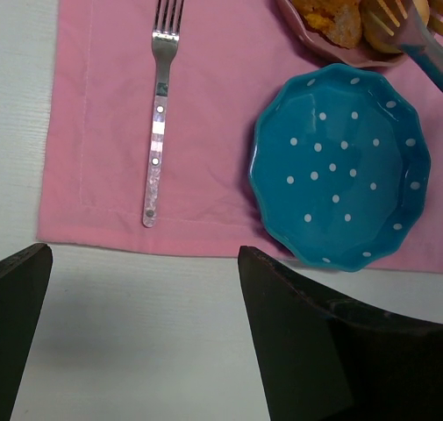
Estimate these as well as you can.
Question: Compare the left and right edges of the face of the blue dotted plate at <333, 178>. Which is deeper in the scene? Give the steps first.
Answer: Normal (right, down, forward): [0.37, 0.01, -0.93]
Result: Right

